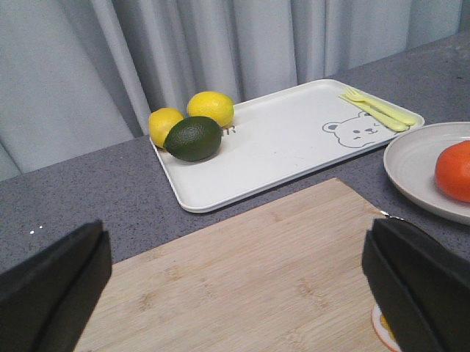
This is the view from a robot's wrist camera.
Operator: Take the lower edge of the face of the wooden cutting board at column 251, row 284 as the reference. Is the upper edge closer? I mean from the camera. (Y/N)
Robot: N
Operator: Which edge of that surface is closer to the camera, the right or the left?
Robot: the right edge
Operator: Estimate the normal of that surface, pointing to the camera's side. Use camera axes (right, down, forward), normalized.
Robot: (-0.14, -0.81, -0.57)
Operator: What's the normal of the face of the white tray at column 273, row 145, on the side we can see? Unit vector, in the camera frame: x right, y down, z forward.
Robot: (-0.15, -0.82, -0.55)
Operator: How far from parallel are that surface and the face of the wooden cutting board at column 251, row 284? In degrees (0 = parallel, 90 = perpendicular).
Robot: 1 degree
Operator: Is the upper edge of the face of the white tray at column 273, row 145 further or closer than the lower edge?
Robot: further
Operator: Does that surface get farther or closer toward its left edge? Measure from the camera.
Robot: farther
